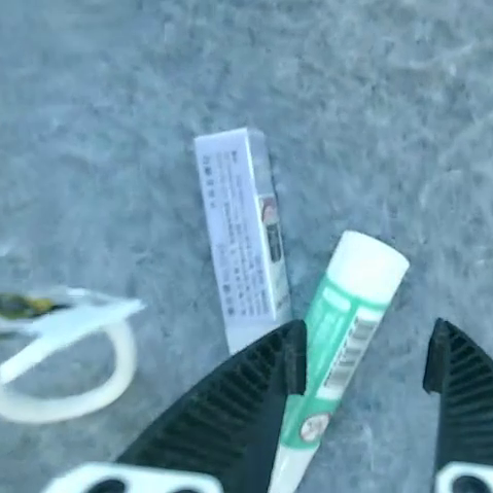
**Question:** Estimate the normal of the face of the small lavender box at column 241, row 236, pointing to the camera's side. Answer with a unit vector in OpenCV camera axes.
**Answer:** (-0.35, 0.12, -0.93)

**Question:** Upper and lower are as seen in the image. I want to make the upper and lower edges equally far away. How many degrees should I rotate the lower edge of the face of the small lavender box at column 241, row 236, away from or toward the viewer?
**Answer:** Turn it toward the viewer by 6°.

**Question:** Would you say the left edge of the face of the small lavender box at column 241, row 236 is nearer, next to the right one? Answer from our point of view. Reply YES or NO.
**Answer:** NO

